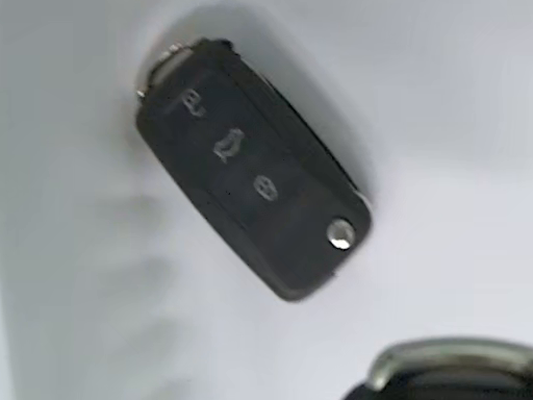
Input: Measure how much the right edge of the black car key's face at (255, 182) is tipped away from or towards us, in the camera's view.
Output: 17° towards
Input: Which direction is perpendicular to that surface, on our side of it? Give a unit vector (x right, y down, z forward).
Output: (-0.27, 0.06, -0.96)
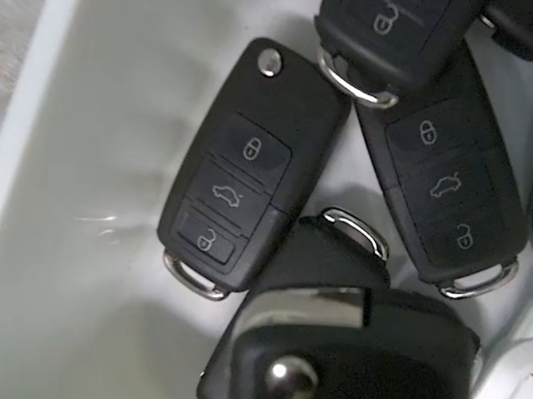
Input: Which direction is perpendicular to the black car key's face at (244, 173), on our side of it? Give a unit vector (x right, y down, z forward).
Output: (-0.26, 0.02, -0.96)
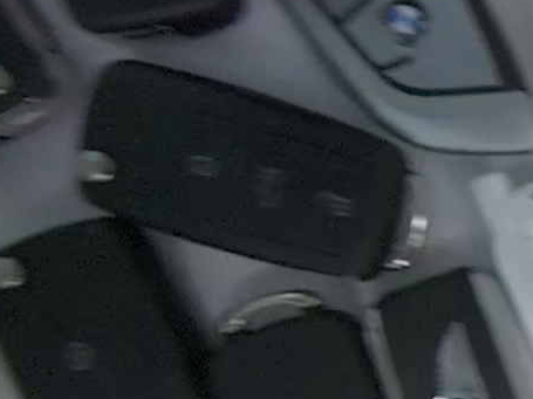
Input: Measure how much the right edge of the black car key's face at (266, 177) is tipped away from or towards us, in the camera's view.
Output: 27° towards
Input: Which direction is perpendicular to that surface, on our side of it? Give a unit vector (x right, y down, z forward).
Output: (-0.45, -0.07, -0.89)
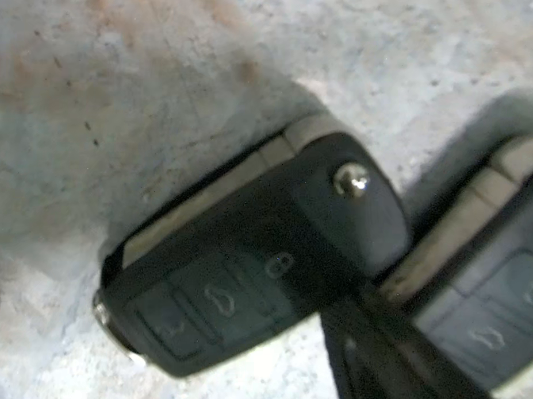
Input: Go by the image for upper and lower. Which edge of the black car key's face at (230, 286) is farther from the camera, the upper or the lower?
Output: Lower
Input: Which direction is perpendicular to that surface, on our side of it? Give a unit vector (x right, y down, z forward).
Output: (0.22, 0.59, -0.78)
